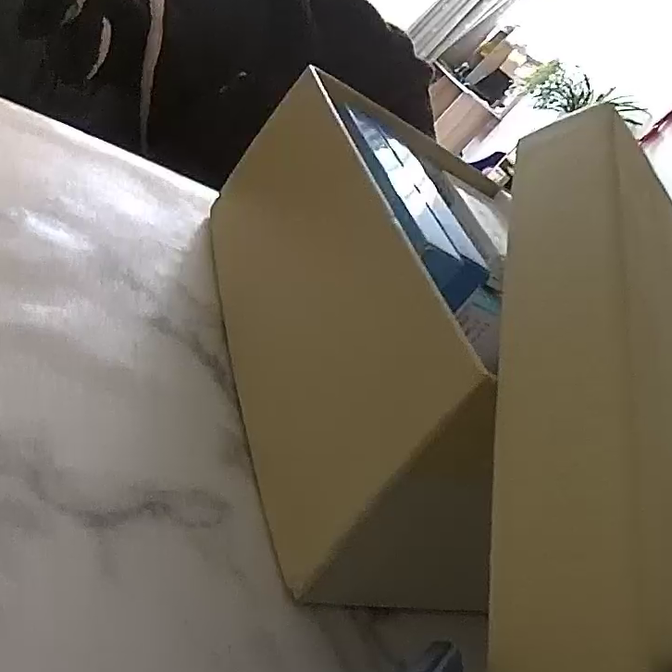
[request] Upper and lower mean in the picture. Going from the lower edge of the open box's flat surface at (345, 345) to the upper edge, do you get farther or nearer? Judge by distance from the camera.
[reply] farther
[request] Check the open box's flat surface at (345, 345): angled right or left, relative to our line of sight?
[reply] left
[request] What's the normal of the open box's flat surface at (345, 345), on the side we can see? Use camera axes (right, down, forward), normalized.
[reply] x=-0.80, y=-0.31, z=-0.51
